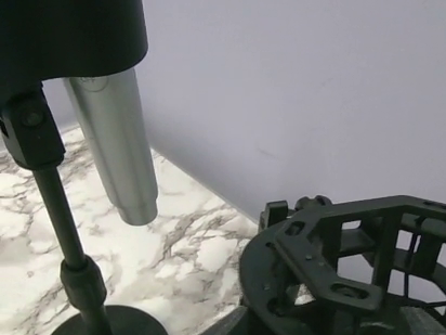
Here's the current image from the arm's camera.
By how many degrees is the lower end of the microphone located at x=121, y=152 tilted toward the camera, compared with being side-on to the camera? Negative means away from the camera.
-44

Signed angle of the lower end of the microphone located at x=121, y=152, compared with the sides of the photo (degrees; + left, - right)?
-17

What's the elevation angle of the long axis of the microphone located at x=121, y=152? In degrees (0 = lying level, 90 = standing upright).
83 degrees

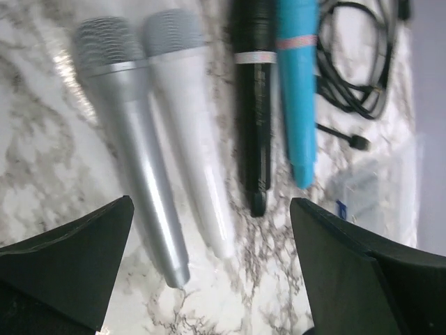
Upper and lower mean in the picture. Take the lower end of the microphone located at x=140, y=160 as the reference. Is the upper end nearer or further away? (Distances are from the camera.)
nearer

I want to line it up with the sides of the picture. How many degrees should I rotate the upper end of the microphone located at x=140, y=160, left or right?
turn it right by 19 degrees

